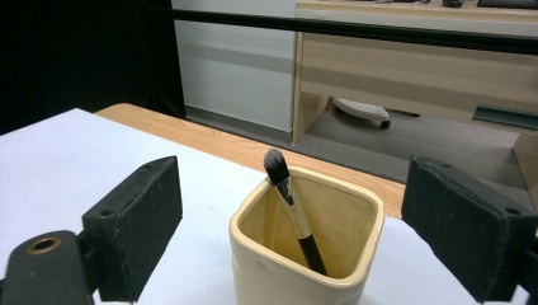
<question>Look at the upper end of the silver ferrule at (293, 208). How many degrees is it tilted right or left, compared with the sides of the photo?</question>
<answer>left by 23°</answer>
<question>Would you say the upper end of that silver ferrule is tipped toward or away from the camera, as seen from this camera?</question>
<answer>toward</answer>
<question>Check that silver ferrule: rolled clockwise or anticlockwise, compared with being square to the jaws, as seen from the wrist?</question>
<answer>anticlockwise</answer>
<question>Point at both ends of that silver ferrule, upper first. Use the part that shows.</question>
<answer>(281, 180) and (305, 237)</answer>
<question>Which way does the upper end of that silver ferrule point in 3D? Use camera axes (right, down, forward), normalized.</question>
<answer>(-0.39, -0.92, -0.10)</answer>
